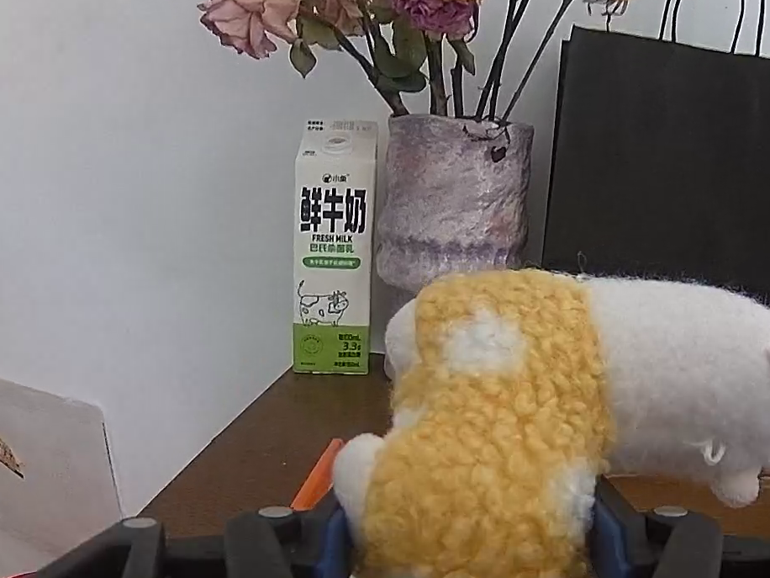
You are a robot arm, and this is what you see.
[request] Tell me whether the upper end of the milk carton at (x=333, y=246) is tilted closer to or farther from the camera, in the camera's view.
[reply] closer to the camera
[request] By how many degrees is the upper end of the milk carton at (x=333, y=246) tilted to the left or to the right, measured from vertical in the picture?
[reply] 0°
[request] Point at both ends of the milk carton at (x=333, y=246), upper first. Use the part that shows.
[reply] (x=336, y=118) and (x=334, y=374)
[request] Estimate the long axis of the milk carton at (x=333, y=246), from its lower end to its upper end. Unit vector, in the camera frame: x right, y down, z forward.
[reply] [0.02, -0.97, -0.23]
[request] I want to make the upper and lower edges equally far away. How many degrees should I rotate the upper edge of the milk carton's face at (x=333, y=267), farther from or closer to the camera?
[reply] turn it 12° farther from the camera
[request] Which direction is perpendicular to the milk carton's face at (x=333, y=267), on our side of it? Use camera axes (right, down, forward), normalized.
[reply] [-0.03, 0.23, -0.97]
